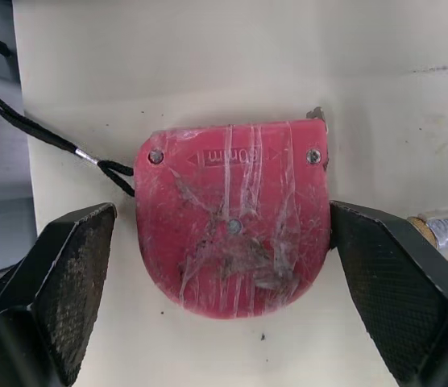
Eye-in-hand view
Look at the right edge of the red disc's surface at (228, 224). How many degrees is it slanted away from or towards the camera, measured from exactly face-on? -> Away from the camera by 6 degrees.
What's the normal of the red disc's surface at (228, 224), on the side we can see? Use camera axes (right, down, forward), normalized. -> x=0.09, y=-0.02, z=-1.00
